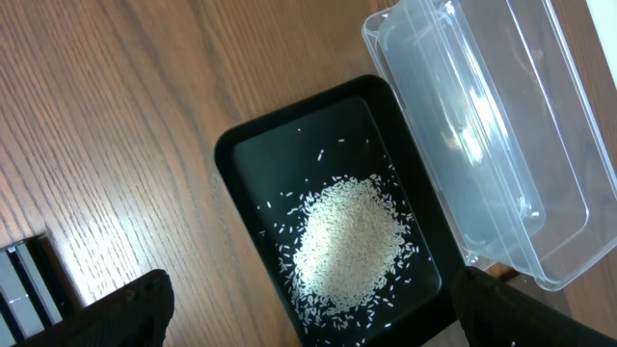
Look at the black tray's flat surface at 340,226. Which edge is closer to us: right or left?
The left edge.
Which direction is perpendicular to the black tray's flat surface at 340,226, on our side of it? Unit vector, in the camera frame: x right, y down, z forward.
(0.26, -0.03, -0.97)
